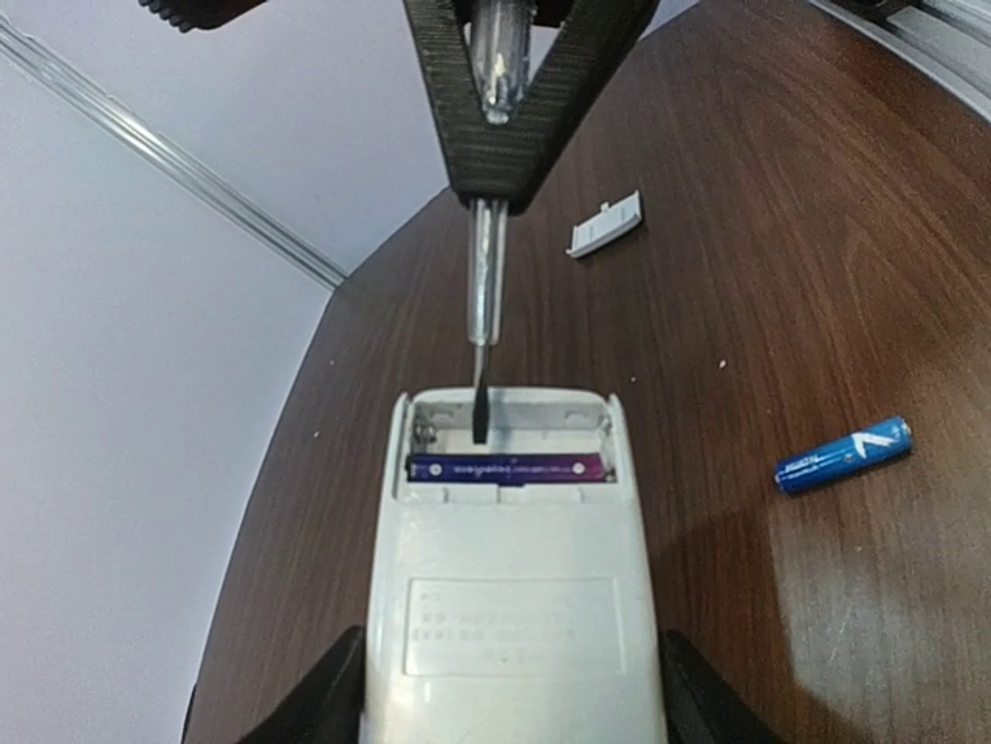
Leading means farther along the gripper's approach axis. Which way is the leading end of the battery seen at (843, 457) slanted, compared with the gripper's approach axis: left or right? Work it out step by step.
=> Ends: left (776, 481); right (910, 431)
Axis, right to left (right, down, forward): x=-0.69, y=0.39, z=0.61
Fingers: x=0.03, y=-0.38, z=0.92
Result: Left.
